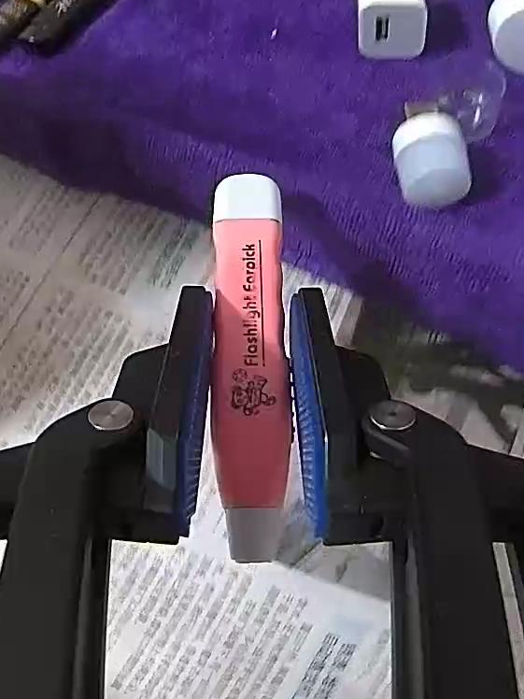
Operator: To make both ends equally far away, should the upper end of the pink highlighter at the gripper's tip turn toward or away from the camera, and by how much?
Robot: Turn it toward the camera by 8°.
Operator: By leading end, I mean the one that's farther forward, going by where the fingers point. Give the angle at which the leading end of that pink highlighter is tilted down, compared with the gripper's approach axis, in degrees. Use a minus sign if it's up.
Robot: -48
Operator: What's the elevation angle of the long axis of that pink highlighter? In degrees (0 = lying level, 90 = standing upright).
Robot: 9°.
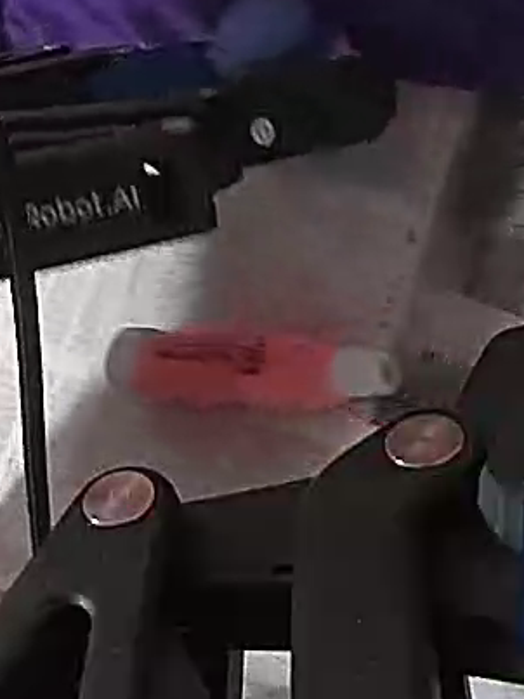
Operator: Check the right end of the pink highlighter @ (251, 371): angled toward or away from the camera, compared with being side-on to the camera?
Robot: Toward.
